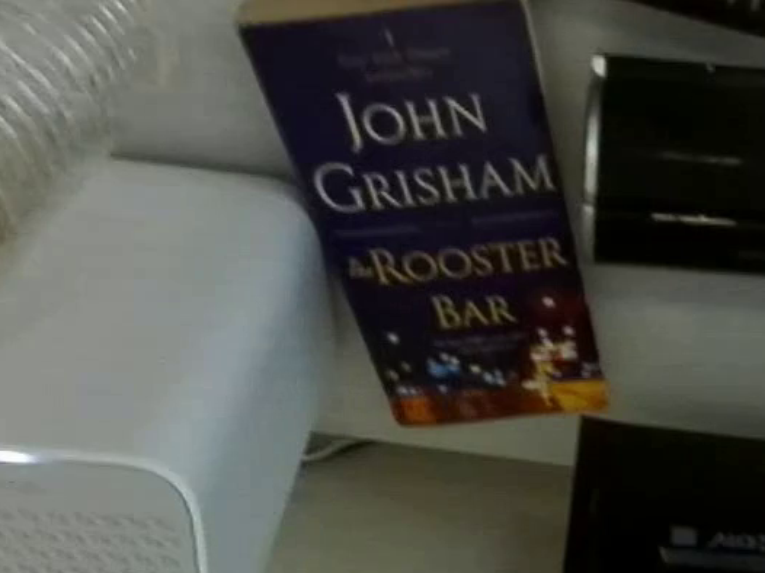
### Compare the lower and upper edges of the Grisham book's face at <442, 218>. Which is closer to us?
The upper edge.

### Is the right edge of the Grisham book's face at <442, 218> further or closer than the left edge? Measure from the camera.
Closer.

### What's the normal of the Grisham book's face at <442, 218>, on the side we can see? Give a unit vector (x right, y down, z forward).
[-0.18, 0.57, -0.80]

